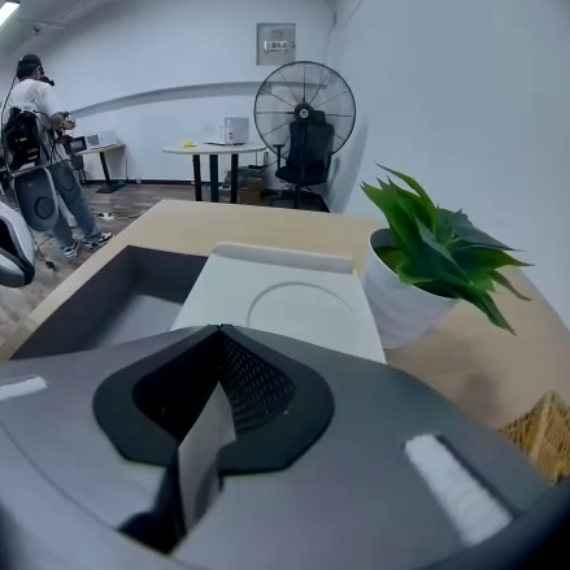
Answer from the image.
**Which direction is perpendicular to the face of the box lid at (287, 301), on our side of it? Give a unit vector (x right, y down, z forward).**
x=0.14, y=-0.70, z=-0.70

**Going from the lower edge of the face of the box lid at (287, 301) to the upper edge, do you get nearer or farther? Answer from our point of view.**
farther

